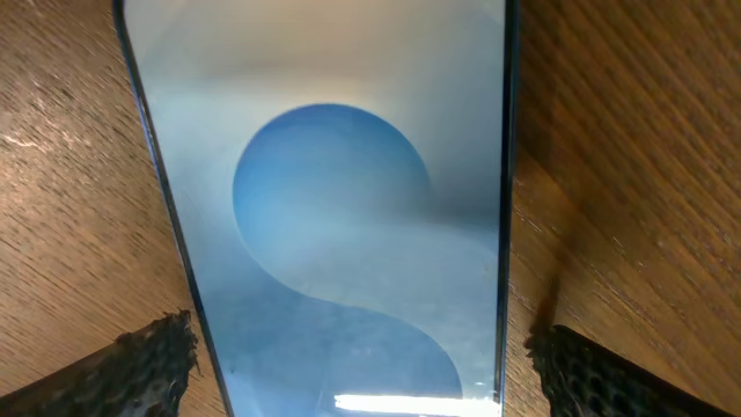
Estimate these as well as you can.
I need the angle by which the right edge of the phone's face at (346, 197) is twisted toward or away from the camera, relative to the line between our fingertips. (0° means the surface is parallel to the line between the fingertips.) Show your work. Normal (right, down, forward): (-0.05, 0.34, -0.94)
Line between the fingertips: (1.00, 0.01, 0.00)
Result: 3 degrees toward.
